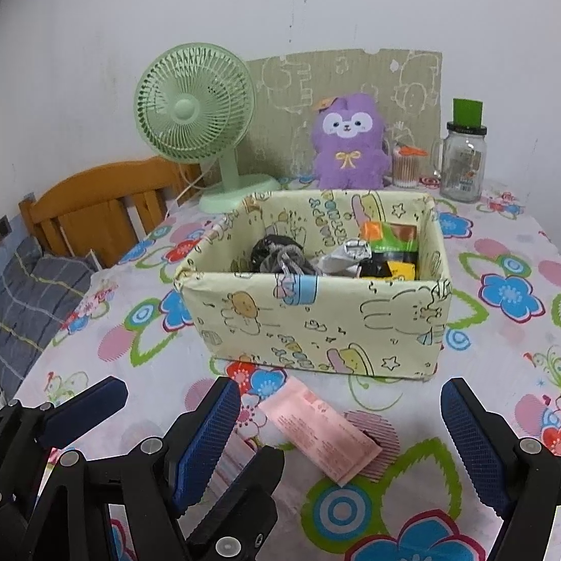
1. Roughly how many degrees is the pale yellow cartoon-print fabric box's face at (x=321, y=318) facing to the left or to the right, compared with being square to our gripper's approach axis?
To the left by 8 deg.
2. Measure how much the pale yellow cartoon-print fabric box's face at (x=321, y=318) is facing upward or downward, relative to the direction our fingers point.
Downward by 28 deg.
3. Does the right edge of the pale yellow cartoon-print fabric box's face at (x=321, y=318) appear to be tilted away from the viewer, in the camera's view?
No.
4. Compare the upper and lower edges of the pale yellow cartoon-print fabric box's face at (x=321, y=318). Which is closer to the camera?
The upper edge.
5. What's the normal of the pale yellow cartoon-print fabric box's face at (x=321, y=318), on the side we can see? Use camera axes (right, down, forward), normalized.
[-0.26, 0.63, -0.74]
